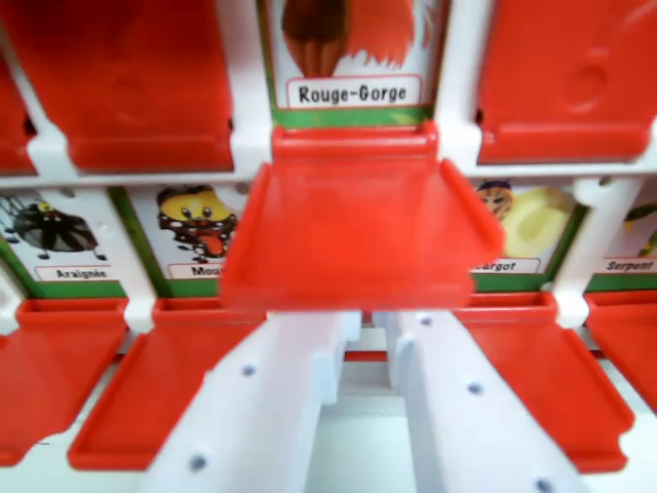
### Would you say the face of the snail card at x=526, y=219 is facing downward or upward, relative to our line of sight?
down

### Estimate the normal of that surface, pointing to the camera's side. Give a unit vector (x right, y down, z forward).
(-0.10, 0.64, -0.76)

